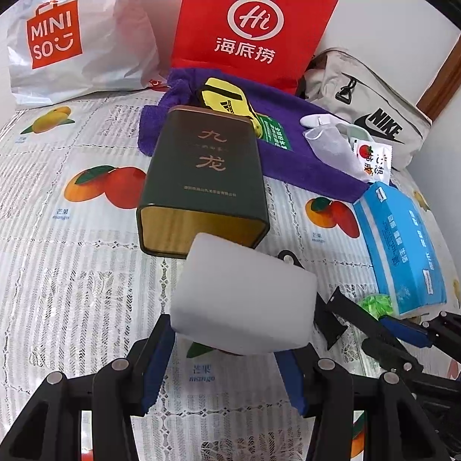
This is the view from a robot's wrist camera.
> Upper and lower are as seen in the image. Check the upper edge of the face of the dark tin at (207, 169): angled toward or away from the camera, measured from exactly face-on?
away
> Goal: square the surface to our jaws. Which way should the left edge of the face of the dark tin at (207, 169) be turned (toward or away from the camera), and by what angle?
turn it away from the camera by 13°
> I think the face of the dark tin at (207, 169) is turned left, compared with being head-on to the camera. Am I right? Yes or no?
no
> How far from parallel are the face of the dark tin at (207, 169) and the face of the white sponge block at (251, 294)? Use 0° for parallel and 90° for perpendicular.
1°
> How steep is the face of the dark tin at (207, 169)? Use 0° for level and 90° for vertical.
1°
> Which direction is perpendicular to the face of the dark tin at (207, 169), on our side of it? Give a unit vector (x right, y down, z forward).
(0.27, -0.52, -0.81)
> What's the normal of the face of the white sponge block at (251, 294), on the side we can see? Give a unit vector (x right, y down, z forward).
(0.28, -0.51, -0.82)
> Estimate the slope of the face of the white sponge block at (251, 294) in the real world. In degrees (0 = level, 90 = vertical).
2°
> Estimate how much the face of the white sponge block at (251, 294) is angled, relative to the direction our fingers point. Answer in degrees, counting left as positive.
-17
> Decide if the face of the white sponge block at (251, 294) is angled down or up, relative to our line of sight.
up
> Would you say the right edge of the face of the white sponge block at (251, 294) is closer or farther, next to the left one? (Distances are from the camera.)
farther
